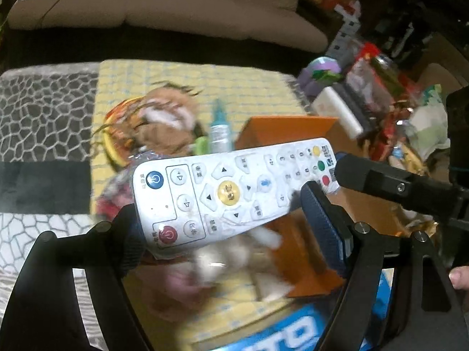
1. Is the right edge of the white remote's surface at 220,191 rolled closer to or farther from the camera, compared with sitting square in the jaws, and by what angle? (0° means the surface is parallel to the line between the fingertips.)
27 deg farther
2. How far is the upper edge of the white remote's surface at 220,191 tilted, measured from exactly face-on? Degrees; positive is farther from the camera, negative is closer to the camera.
6
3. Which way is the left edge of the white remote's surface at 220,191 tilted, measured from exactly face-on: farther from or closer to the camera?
closer
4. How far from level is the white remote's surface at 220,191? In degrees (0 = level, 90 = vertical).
19 deg
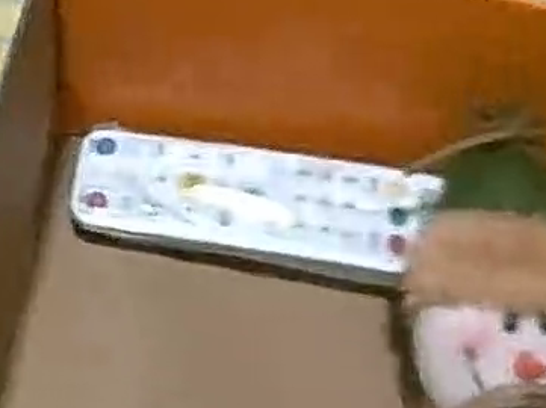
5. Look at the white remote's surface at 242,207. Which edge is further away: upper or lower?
upper
